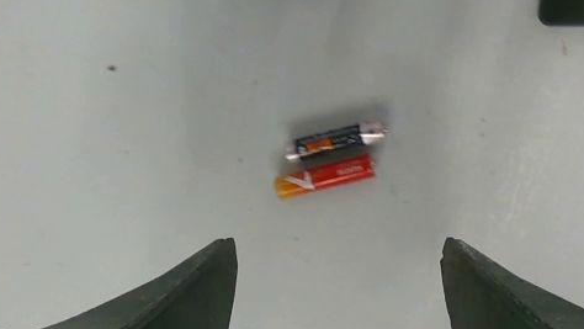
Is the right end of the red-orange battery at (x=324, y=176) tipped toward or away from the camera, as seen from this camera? Toward the camera
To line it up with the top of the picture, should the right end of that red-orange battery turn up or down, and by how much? Turn it 15° down
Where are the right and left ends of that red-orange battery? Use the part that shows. (x=372, y=164) and (x=275, y=189)
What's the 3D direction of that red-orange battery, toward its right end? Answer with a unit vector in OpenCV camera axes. (0.93, -0.26, -0.28)
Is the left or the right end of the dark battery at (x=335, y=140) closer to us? The right end
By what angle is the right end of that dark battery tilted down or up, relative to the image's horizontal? 13° up
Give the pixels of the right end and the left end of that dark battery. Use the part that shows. (x=386, y=129) and (x=285, y=152)
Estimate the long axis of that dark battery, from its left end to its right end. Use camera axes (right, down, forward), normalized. (0.95, -0.22, -0.24)
